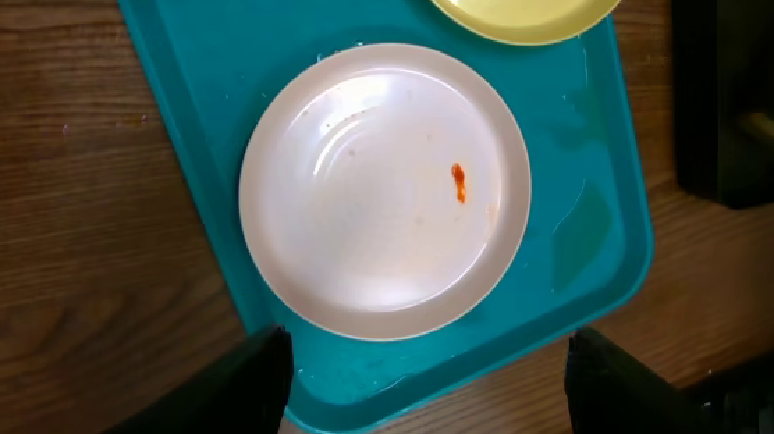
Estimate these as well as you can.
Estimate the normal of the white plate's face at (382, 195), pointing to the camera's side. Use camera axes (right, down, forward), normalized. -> [0.26, 0.19, -0.95]
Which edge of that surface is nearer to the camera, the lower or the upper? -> The upper edge
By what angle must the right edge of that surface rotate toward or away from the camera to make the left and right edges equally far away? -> Turn it 15° toward the camera
